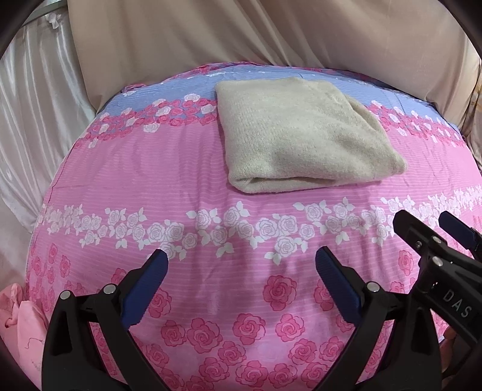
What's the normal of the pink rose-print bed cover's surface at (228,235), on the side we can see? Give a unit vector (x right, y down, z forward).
(-0.05, -0.51, -0.86)
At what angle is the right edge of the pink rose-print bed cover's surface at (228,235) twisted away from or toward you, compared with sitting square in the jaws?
4° toward me
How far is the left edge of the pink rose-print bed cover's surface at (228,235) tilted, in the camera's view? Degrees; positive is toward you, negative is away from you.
-7
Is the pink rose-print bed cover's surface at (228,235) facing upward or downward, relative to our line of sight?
upward
